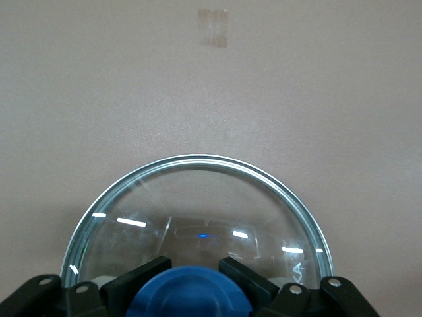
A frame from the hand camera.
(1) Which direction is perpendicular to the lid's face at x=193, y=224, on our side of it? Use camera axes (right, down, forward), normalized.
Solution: x=0.05, y=-0.08, z=-1.00
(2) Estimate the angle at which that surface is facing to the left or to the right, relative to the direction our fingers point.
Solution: 3° to the right.
